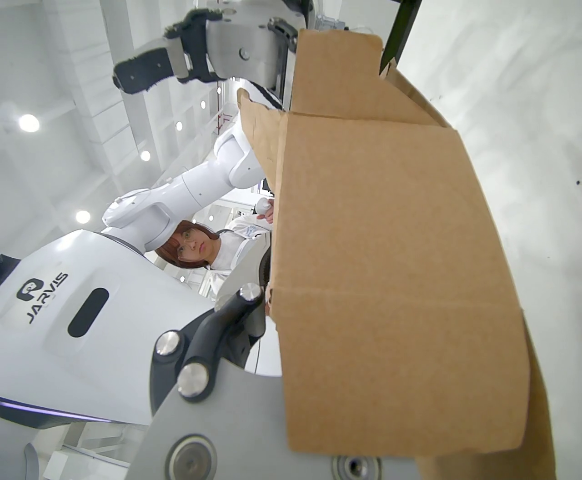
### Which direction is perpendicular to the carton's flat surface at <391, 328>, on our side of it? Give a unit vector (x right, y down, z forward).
x=-0.02, y=-0.31, z=-0.95

